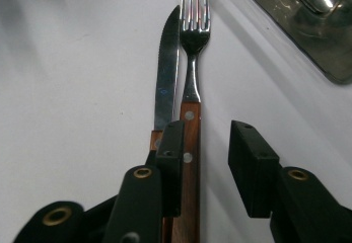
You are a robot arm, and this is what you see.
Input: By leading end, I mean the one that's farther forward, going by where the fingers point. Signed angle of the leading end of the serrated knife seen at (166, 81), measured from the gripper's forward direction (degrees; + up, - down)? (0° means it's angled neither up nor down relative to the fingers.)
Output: 50
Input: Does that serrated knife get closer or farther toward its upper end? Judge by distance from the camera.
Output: farther
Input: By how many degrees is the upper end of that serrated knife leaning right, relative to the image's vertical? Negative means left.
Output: 6
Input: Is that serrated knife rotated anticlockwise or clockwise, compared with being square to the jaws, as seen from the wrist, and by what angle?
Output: clockwise by 5°
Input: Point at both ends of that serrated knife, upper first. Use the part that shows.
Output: (174, 5) and (158, 150)
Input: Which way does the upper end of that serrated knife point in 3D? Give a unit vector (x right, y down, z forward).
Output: x=0.08, y=-0.92, z=0.38
